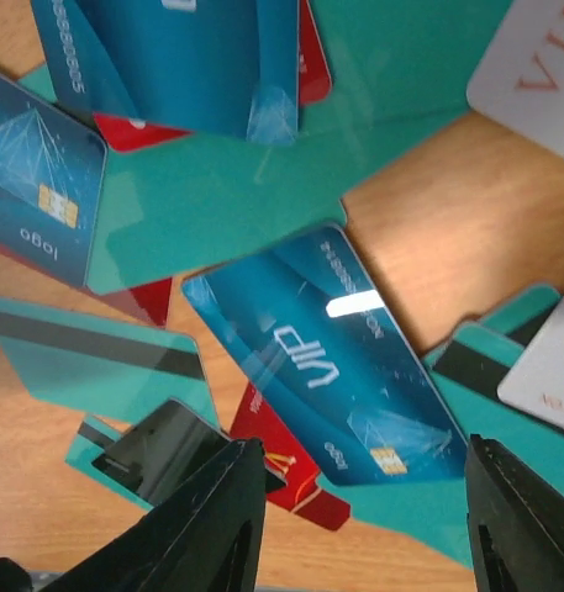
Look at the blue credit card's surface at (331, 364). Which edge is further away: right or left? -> left
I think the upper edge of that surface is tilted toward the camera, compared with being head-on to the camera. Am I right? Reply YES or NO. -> YES
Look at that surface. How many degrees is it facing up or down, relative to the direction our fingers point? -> down by 10 deg
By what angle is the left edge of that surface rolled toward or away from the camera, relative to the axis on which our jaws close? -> away by 16 deg
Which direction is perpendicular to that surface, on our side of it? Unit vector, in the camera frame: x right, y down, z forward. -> [-0.41, 0.57, -0.71]
